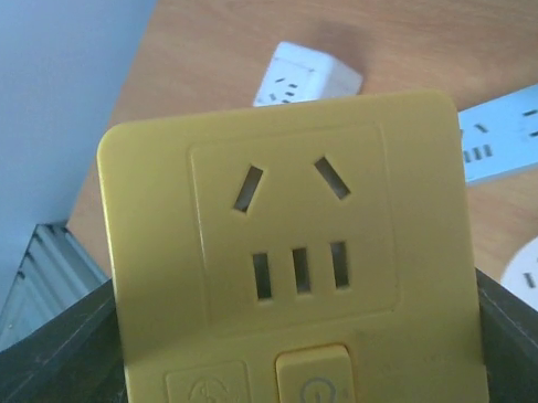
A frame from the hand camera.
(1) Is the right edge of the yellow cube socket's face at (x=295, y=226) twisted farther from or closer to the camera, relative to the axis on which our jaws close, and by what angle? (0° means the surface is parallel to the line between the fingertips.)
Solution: farther by 6°
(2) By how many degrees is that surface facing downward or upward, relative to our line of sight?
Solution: down by 10°
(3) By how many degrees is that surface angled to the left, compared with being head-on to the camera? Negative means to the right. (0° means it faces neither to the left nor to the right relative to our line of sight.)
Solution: -4
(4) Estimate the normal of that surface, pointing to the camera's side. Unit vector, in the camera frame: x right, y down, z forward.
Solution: (0.01, 0.11, -0.99)
